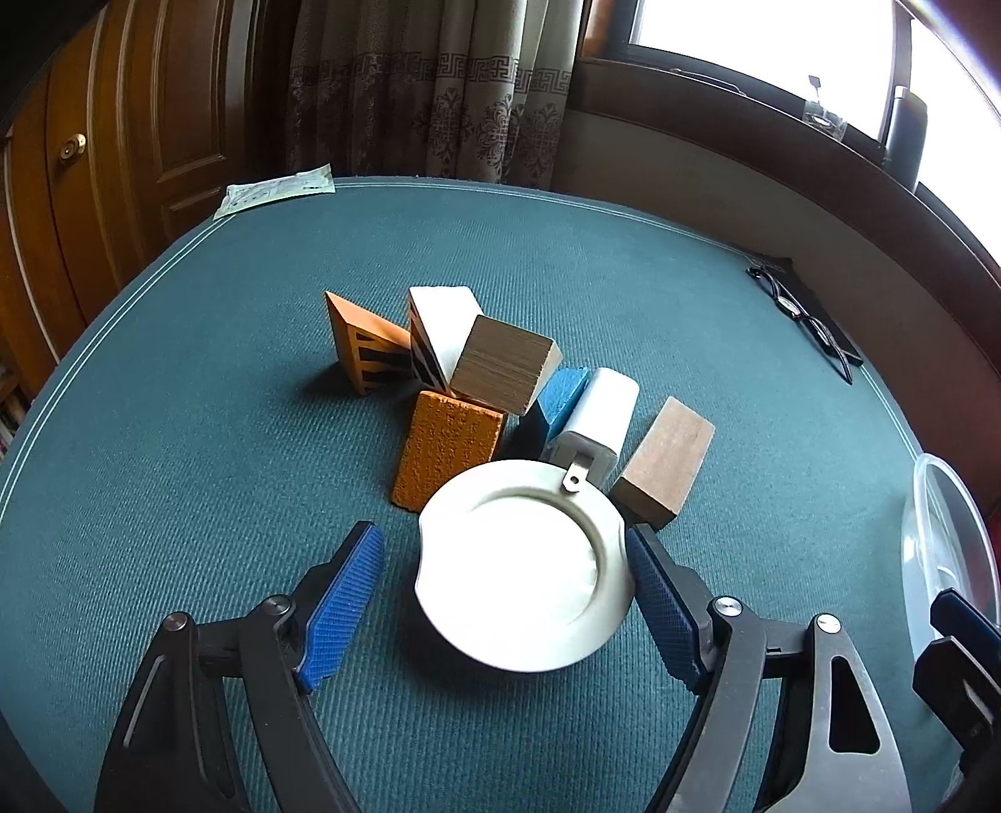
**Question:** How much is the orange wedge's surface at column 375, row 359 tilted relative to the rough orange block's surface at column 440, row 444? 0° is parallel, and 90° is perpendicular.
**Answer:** 65 degrees

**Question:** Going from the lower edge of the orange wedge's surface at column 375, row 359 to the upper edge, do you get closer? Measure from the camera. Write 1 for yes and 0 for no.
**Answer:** 1

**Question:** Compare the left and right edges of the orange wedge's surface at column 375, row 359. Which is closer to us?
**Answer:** Left

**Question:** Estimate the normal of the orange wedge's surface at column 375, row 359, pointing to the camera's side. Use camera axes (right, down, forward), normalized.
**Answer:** x=0.62, y=0.63, z=-0.47

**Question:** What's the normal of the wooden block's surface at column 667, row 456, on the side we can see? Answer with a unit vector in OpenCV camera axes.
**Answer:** x=0.14, y=-0.65, z=-0.74

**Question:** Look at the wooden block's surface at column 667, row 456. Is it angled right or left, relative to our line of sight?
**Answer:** Right

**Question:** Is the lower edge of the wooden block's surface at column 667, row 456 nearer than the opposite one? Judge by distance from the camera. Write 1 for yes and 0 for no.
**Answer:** 1

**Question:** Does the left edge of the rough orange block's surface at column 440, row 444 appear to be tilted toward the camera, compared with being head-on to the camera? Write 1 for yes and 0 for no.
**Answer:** 0

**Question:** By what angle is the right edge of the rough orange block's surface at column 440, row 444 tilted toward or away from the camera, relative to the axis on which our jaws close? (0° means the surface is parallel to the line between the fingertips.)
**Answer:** 7 degrees toward

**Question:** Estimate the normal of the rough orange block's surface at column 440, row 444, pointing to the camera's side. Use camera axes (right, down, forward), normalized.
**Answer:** x=-0.10, y=0.02, z=-0.99

